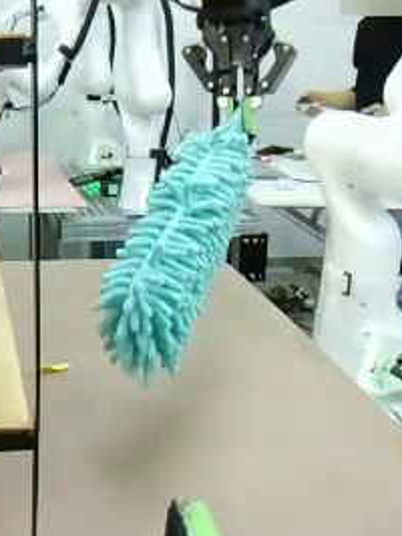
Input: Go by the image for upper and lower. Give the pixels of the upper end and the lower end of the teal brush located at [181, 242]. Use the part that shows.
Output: [242, 112] and [116, 369]
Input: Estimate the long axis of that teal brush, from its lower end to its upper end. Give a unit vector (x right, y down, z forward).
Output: x=0.32, y=-0.69, z=0.65
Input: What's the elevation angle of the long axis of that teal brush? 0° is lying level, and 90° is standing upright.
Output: 30°.
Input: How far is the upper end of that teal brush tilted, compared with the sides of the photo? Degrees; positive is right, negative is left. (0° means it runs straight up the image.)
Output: 26
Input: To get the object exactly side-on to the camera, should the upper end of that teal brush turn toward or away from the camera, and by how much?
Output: Turn it 44° toward the camera.
